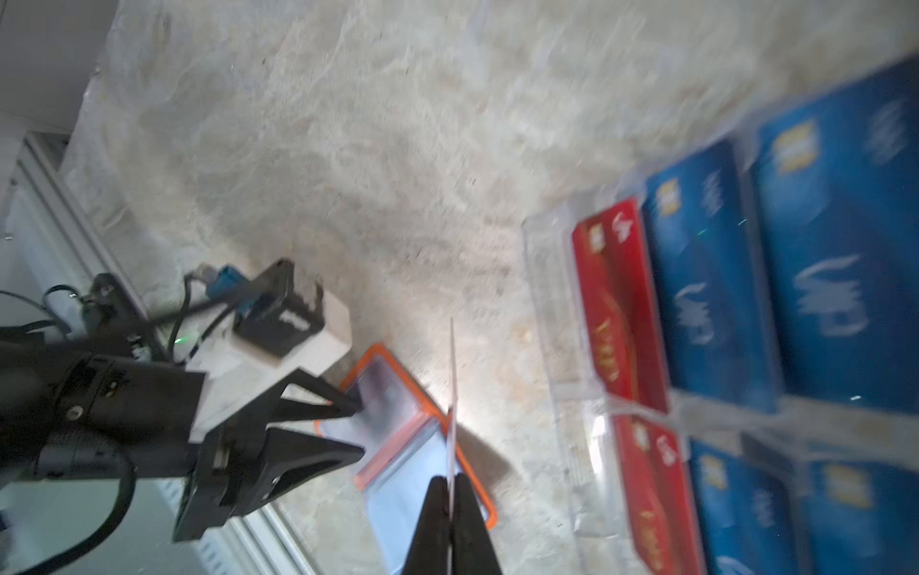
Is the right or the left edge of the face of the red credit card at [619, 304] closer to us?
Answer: the right edge
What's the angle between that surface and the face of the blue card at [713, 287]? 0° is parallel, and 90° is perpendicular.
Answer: 6 deg
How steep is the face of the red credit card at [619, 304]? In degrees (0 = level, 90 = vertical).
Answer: 53 deg
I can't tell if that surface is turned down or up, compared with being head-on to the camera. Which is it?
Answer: down
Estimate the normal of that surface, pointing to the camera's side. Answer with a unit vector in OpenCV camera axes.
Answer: [-0.92, 0.20, -0.35]
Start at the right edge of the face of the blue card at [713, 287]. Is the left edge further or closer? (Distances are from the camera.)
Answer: further
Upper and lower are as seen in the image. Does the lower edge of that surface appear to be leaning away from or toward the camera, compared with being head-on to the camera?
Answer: away from the camera
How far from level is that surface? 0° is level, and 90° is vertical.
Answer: 47 deg
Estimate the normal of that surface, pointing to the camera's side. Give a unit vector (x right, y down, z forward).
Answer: [-0.88, 0.18, -0.44]
